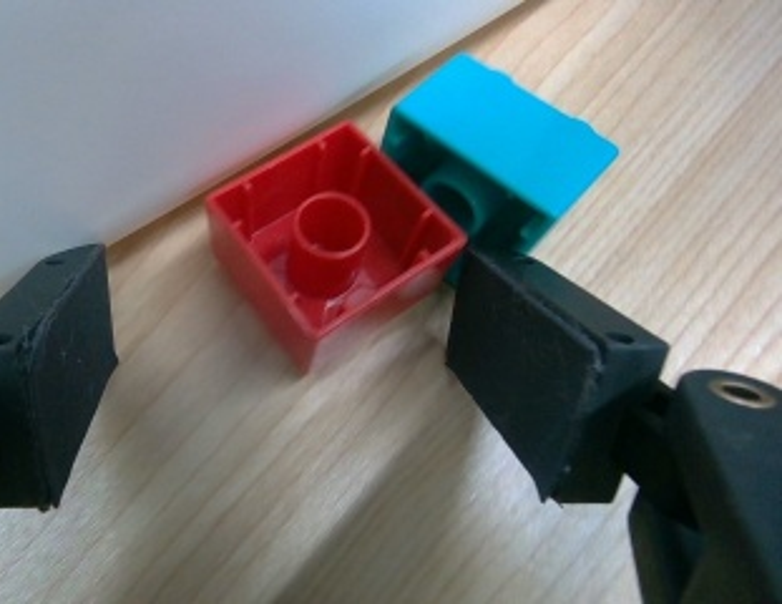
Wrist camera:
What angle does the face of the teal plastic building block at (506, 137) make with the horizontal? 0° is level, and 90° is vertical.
3 deg.

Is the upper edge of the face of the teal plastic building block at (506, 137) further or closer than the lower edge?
Further.

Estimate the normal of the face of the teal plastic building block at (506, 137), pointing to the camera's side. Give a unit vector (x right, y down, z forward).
x=0.15, y=-0.40, z=-0.90

